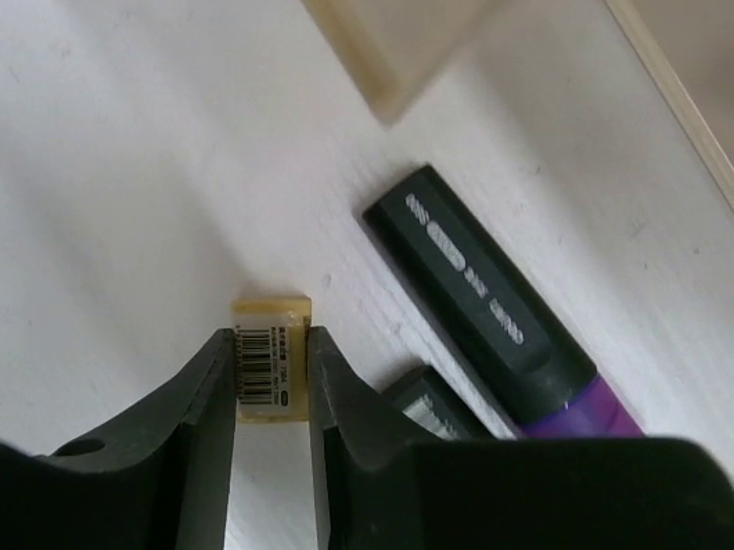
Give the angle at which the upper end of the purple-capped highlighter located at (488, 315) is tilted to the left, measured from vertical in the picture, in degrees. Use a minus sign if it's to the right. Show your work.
Ends: upper (388, 193); lower (605, 457)
Result: 39

